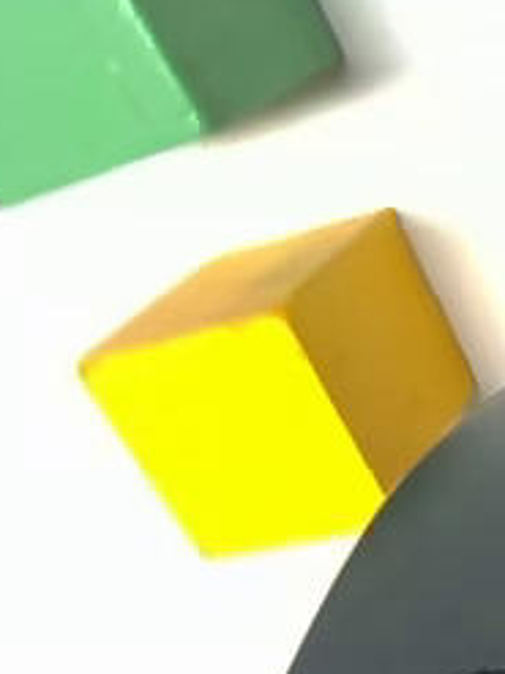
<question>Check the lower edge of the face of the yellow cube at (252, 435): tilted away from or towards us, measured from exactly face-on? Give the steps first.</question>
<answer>Normal (right, down, forward): x=-0.46, y=0.48, z=-0.74
Result: Away.</answer>
